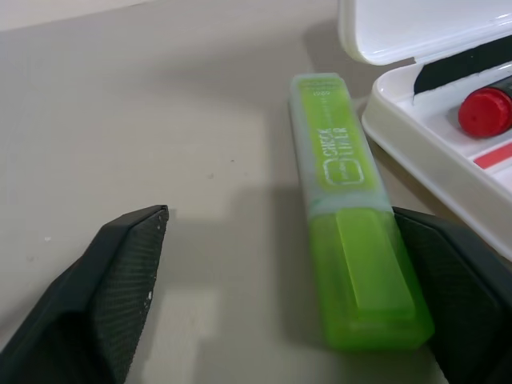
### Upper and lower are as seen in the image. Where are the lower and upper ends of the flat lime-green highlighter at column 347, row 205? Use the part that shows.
column 386, row 352 and column 310, row 72

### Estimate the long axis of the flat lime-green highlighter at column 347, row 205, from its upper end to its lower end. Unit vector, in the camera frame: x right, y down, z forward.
x=0.03, y=0.76, z=-0.65

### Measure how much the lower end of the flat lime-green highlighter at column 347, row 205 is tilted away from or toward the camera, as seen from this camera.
Toward the camera by 44°

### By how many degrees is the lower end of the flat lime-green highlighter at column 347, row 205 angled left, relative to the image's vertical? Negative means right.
-15

